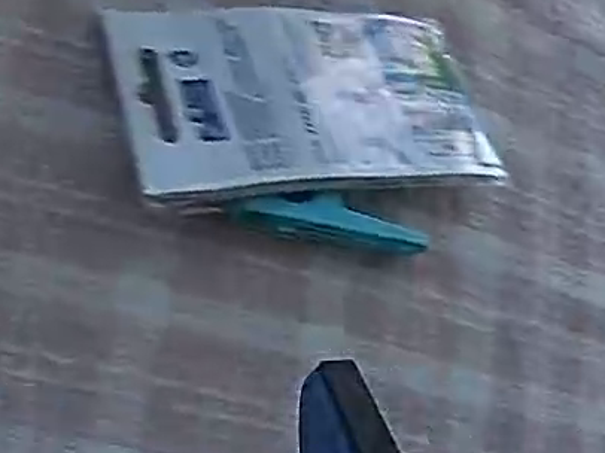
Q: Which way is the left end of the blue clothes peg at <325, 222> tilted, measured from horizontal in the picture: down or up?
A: Up
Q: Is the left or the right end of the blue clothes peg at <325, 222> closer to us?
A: The left end
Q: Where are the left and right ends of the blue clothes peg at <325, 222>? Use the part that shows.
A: <223, 202> and <427, 243>
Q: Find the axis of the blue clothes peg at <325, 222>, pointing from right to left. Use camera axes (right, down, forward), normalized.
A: [-0.90, -0.18, -0.39]
